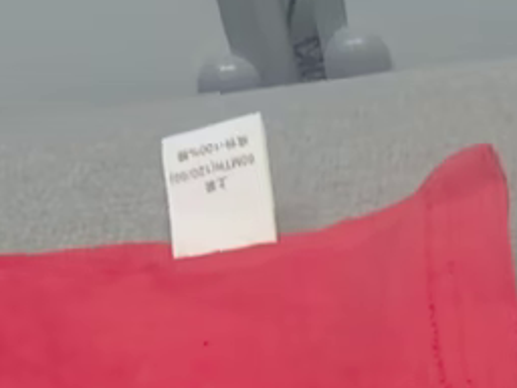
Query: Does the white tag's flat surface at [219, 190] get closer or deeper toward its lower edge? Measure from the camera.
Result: Closer.
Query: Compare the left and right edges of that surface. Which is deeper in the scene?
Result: Left.
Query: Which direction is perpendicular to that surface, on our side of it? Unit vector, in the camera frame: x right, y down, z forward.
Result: [-0.27, -0.38, -0.89]
